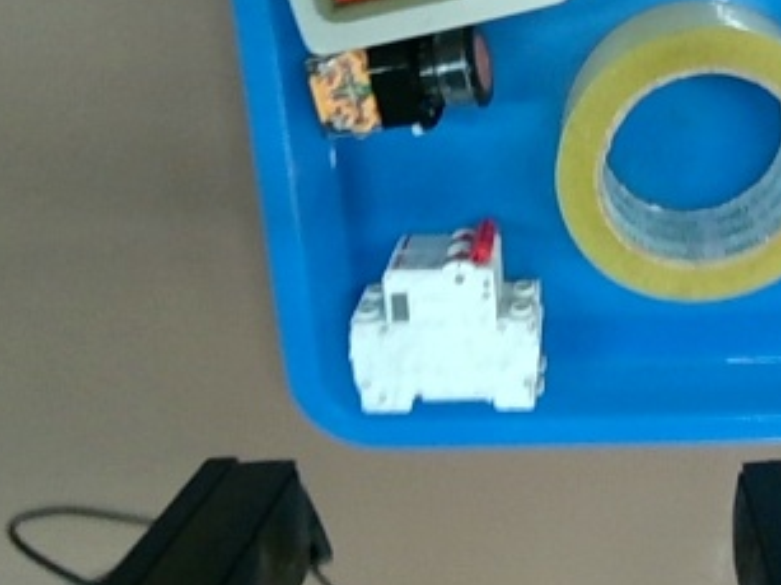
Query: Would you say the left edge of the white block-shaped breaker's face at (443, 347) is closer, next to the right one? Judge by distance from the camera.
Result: no
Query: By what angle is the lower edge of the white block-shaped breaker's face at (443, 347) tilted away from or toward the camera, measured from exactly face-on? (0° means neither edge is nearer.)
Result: 30 deg away
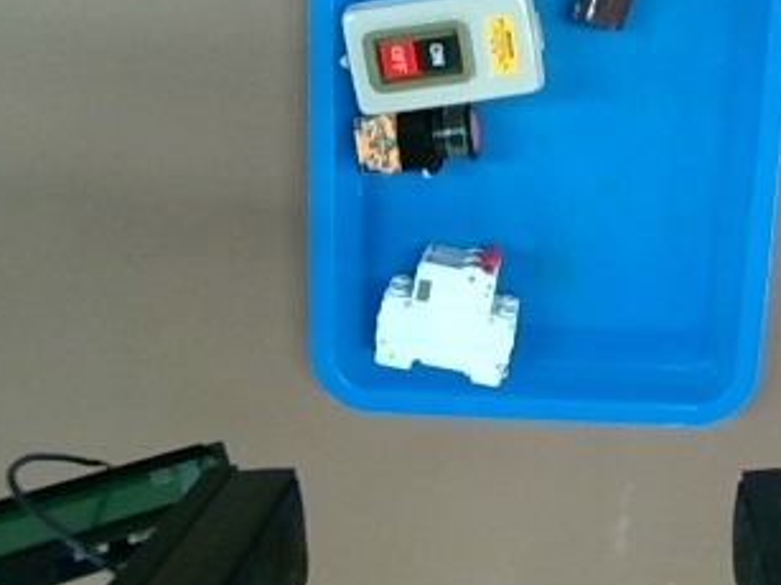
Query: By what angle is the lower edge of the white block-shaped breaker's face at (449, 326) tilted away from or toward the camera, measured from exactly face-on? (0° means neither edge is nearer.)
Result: 20 deg away
